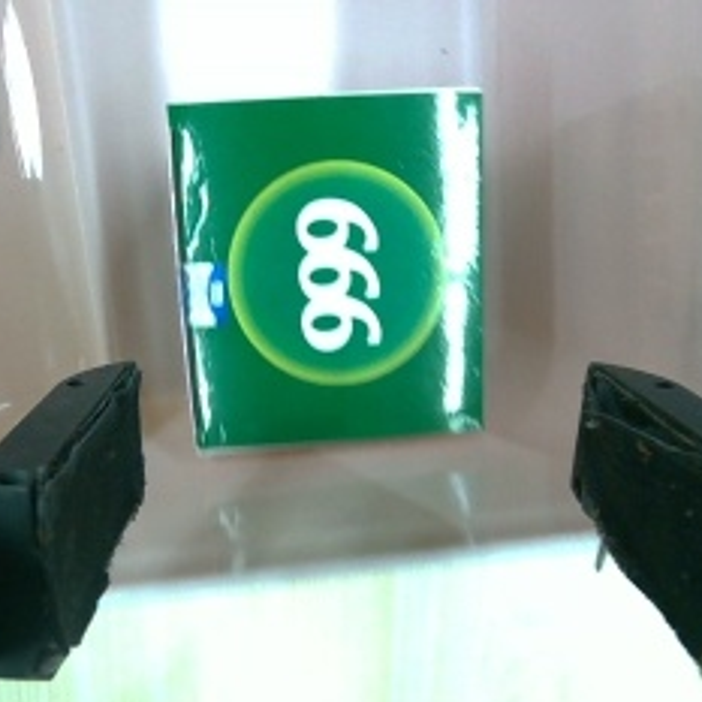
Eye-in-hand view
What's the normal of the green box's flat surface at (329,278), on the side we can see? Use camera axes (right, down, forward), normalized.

x=0.11, y=0.17, z=-0.98

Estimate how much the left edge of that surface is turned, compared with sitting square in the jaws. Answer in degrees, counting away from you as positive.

-2

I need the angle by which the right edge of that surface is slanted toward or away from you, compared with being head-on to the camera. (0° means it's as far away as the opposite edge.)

4 degrees away.

